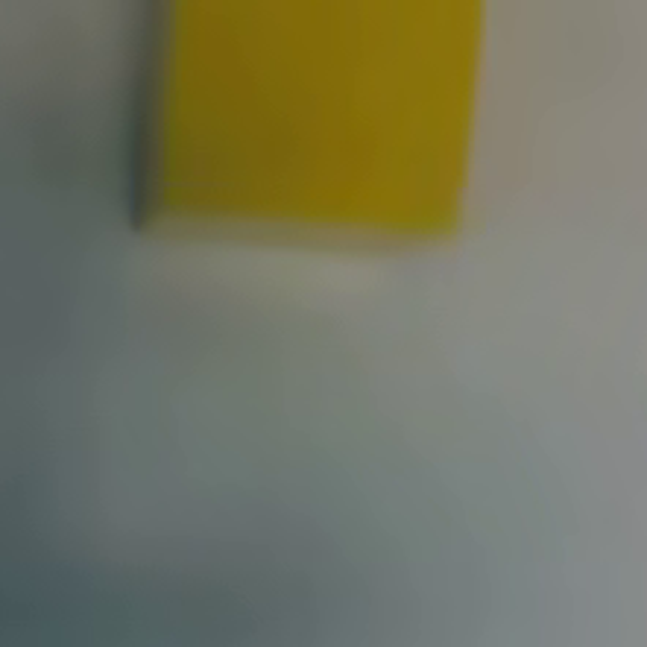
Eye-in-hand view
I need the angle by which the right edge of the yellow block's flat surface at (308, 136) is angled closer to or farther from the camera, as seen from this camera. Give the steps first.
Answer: Normal (right, down, forward): [0.17, -0.01, -0.99]
Result: 9 degrees farther
